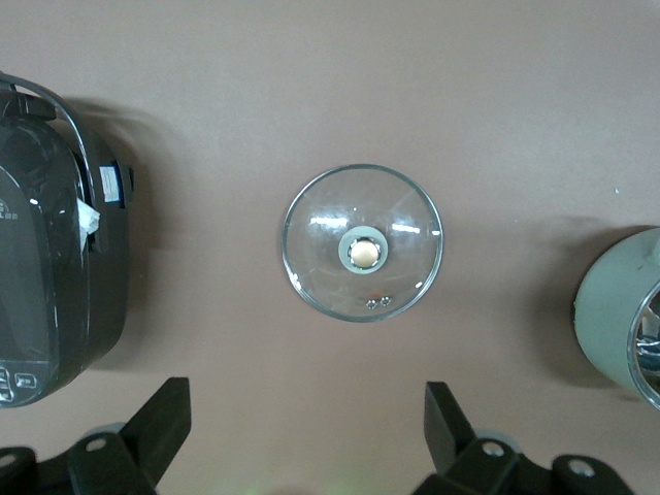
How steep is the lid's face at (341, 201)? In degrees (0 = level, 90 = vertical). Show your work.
Normal (right, down, forward): [-0.02, 0.17, -0.99]
Up: [-0.02, 0.17, -0.98]
Result: 0°
